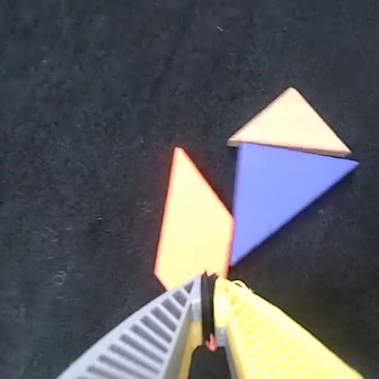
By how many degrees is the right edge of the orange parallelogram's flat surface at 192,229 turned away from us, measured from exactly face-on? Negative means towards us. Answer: -3
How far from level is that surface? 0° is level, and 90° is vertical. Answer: 6°
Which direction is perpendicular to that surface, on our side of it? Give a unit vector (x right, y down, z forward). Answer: [-0.05, -0.19, -0.98]
